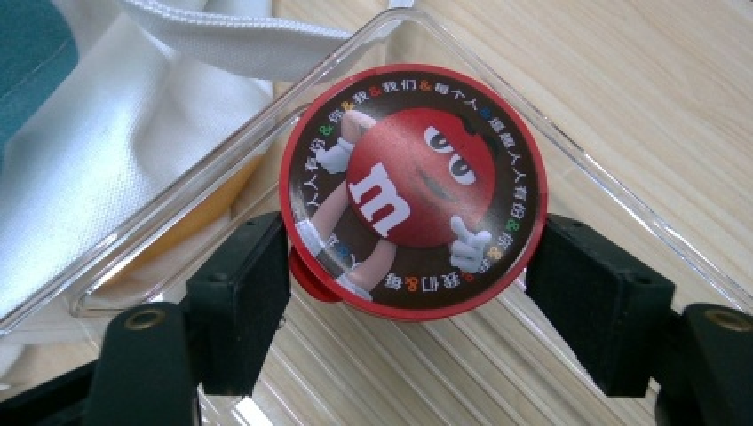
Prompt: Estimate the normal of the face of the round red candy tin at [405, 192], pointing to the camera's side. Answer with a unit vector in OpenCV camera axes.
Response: [0.04, -0.18, -0.98]

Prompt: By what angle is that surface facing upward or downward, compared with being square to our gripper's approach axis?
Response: 28° upward

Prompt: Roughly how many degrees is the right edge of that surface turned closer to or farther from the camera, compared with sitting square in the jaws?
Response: 2° farther from the camera

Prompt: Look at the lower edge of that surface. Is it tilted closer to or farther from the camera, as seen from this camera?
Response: closer to the camera

